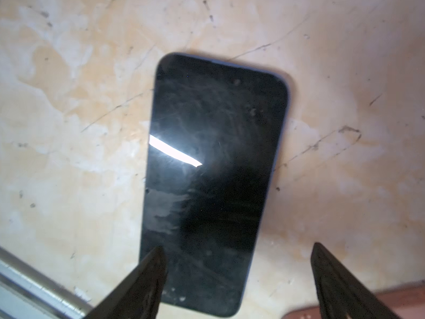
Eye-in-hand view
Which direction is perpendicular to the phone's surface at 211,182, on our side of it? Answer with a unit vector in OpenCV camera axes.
x=-0.20, y=0.22, z=-0.96

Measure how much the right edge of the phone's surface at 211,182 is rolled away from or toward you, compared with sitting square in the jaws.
5° toward

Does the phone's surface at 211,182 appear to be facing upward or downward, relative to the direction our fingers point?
up

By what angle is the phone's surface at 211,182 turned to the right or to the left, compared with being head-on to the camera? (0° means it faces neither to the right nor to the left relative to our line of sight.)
12° left

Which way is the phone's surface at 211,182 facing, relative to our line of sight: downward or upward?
down

